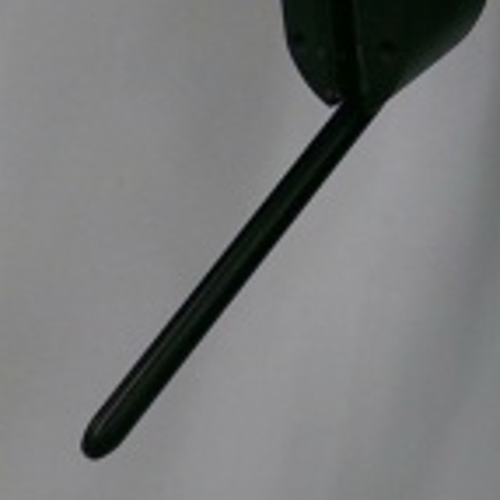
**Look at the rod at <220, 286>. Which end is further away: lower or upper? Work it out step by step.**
Ends: upper <363, 100>; lower <88, 455>
Axis, lower to upper (right, down, forward): [0.56, -0.73, 0.40]
Result: Upper

